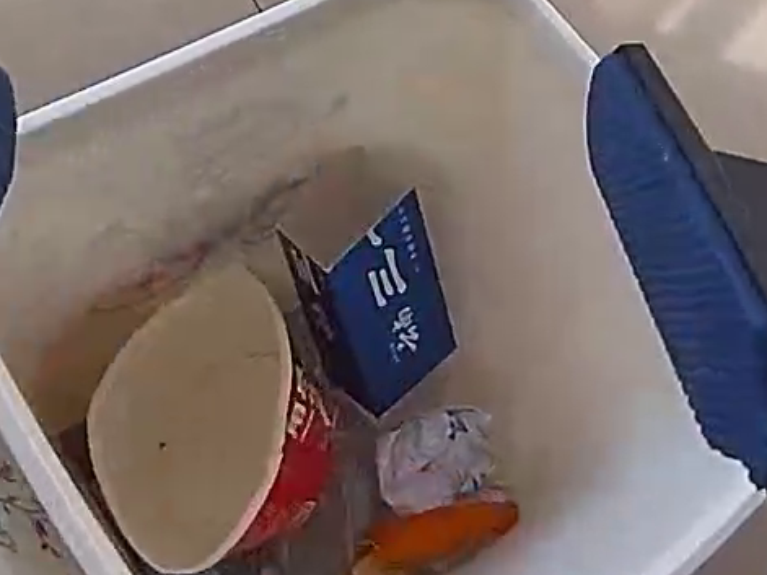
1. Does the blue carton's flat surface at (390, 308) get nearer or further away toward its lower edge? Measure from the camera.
Further away.
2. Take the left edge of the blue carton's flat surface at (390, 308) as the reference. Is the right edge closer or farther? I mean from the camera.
Farther.
